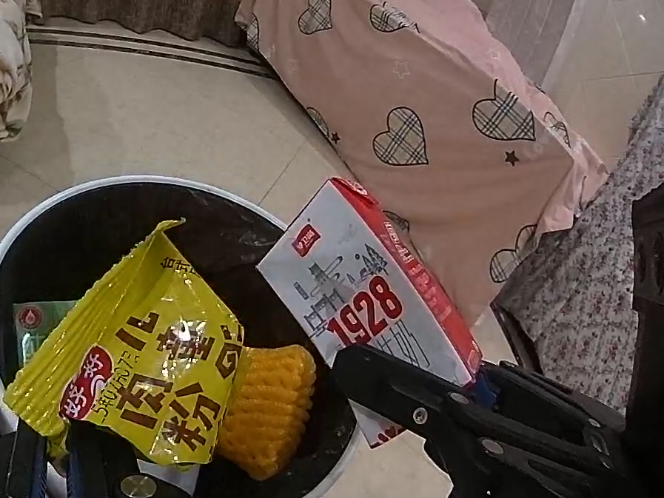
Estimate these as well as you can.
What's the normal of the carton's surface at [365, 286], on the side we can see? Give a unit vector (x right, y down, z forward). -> (-0.41, 0.08, -0.91)
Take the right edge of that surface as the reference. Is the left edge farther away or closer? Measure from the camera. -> farther away
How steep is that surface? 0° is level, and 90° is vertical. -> 79°
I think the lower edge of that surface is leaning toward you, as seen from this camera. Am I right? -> no
